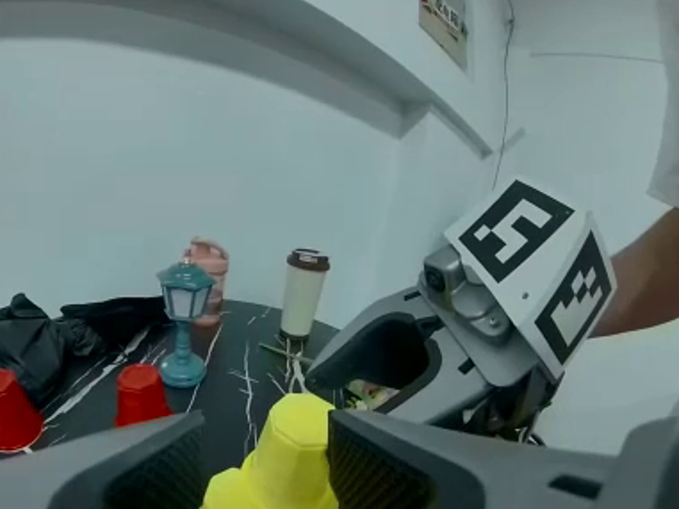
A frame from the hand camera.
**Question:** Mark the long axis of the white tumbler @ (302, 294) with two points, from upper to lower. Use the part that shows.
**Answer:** (310, 249) and (293, 339)

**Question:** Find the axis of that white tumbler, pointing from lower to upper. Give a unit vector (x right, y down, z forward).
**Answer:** x=0.20, y=-0.95, z=-0.24

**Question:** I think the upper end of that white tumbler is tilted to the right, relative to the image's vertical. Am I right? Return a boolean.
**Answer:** true

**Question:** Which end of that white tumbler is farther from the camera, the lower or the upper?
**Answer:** the lower end

